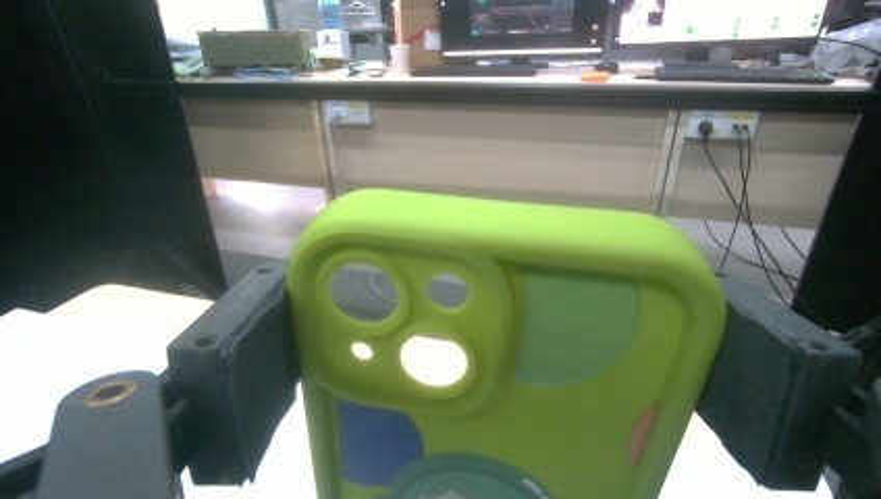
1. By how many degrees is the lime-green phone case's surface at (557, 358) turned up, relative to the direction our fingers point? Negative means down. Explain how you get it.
Normal (right, down, forward): x=-0.11, y=0.33, z=-0.94
Fingers: x=0.00, y=-0.31, z=0.95
Result: -2
